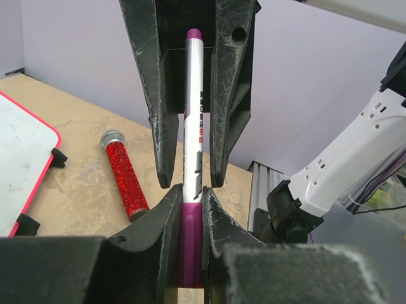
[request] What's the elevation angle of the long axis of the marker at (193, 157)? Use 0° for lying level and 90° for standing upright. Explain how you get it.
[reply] Ends: upper (195, 29); lower (190, 287)
Axis, lower to upper (right, down, forward): (0.01, -0.97, 0.26)
Up: (0.32, -0.78, -0.54)
Result: 38 degrees
